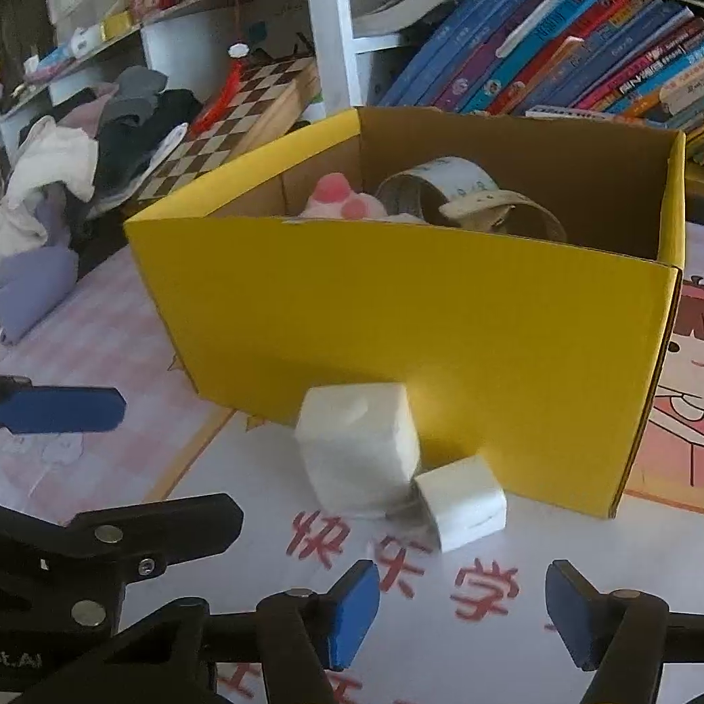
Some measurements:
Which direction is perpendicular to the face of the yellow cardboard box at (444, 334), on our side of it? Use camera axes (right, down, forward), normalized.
x=-0.50, y=0.59, z=-0.63
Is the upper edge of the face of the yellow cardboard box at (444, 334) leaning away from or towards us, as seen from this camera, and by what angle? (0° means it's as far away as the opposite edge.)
towards by 38 degrees
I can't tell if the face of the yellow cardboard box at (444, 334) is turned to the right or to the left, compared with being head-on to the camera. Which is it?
left
